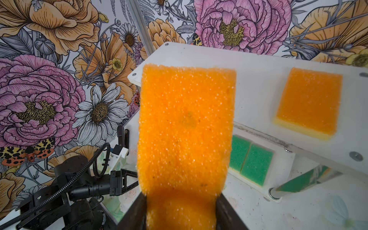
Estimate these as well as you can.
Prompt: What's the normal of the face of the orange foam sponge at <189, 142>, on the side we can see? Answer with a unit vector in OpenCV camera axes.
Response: x=0.03, y=-0.08, z=-1.00

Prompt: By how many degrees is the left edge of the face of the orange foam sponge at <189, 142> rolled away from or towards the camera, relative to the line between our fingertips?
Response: 0°.

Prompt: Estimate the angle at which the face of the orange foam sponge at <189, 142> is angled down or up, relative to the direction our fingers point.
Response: 28° up.

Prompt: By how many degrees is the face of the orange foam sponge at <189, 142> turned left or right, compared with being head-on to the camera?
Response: 4° right.

